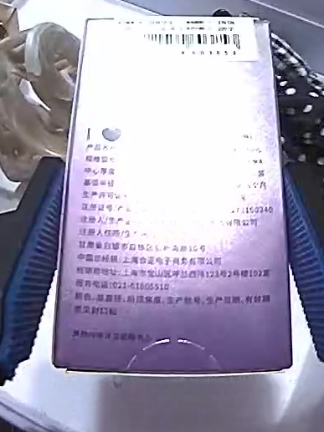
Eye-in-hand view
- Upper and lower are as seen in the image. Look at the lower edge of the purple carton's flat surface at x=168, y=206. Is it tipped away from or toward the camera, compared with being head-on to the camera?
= Toward.
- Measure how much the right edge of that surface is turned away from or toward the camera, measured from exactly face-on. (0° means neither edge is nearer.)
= 2° away.
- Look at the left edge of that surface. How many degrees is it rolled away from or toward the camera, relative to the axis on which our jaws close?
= 1° toward.
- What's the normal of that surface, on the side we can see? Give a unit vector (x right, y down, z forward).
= (0.02, -0.23, -0.97)
